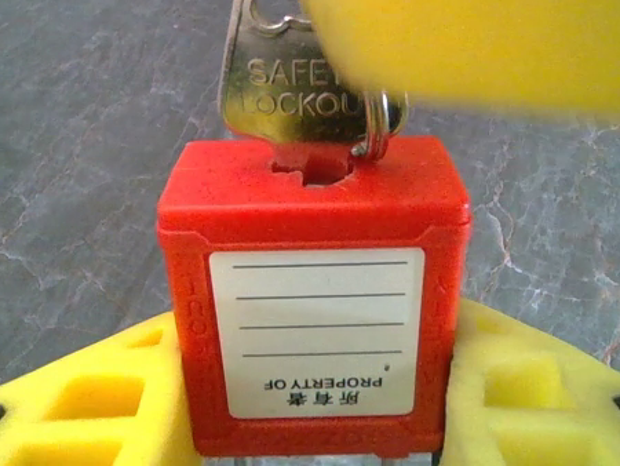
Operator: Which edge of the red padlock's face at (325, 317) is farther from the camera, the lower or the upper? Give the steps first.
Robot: Normal (right, down, forward): (-0.02, 0.50, -0.87)
Result: lower
